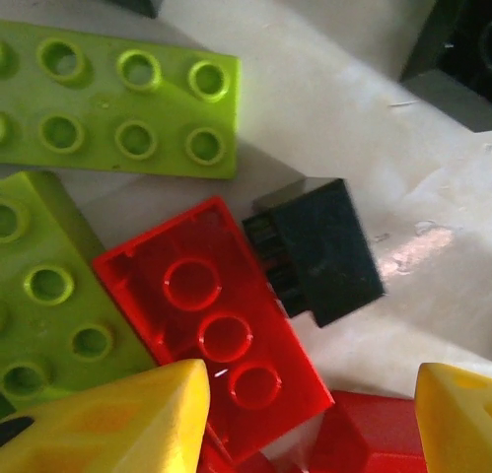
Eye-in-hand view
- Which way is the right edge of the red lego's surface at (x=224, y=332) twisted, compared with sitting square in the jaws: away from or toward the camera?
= away from the camera
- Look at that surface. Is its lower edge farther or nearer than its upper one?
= farther
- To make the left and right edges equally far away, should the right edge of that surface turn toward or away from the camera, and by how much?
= turn it 1 degree toward the camera
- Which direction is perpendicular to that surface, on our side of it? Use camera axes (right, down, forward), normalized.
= (0.06, 0.10, -0.99)
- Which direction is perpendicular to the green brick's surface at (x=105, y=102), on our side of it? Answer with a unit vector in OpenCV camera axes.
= (0.09, 0.21, -0.97)
